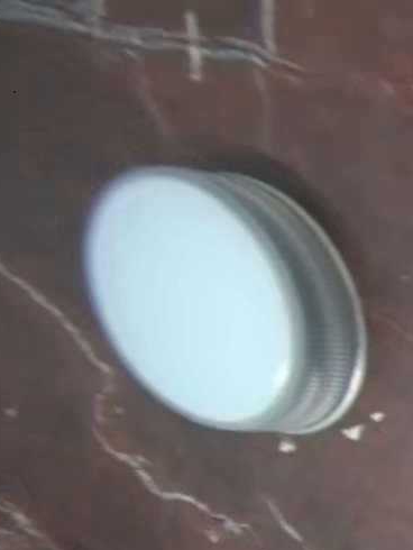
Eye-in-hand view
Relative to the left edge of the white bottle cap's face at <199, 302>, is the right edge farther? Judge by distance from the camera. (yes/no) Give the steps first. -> Normal (right, down, forward): [-0.76, 0.02, -0.65]
Result: no
